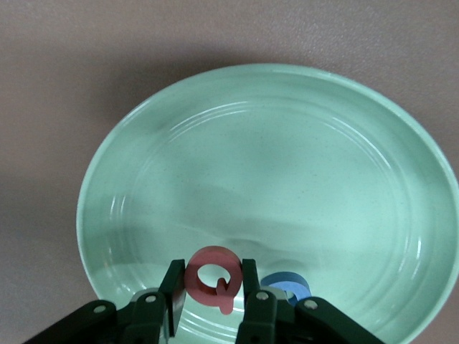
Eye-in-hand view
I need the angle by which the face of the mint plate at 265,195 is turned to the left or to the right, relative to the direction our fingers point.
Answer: left by 6°
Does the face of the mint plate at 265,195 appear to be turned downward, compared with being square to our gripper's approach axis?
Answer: yes
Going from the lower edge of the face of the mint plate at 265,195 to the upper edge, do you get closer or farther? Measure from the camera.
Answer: closer
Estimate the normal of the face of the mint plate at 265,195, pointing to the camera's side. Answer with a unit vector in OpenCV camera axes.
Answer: x=-0.10, y=0.35, z=-0.93
